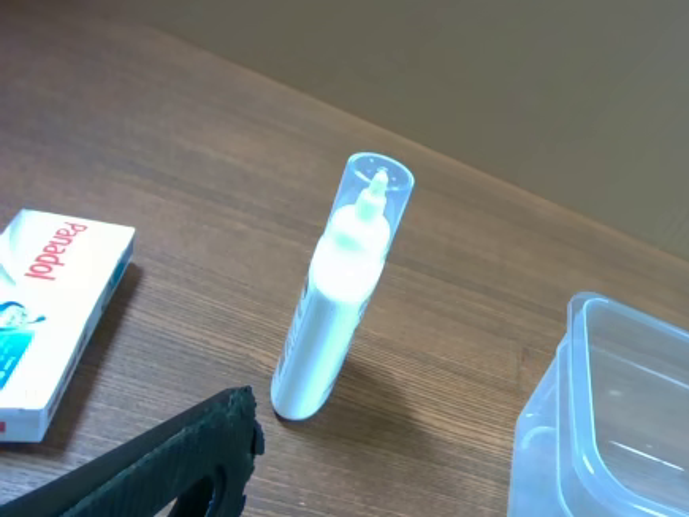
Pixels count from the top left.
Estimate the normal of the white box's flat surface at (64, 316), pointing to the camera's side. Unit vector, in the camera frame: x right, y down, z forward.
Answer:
x=0.34, y=-0.73, z=-0.59
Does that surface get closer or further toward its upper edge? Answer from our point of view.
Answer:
further
